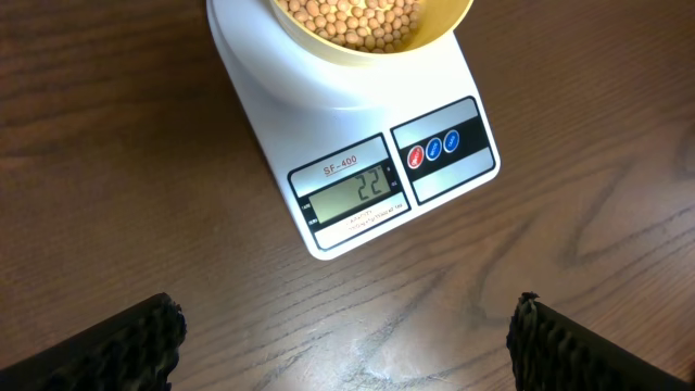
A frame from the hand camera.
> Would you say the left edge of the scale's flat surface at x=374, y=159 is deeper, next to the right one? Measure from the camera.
No.
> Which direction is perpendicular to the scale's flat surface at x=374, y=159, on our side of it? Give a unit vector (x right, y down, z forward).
[0.25, 0.05, -0.97]
